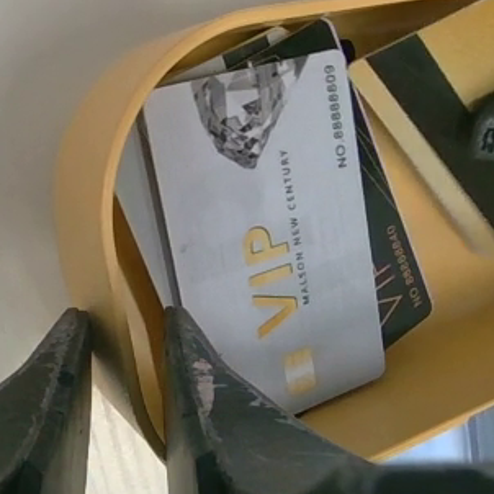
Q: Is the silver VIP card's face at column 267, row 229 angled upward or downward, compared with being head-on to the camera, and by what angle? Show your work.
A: Normal (right, down, forward): (0.52, 0.16, -0.84)
Result: 9 deg down
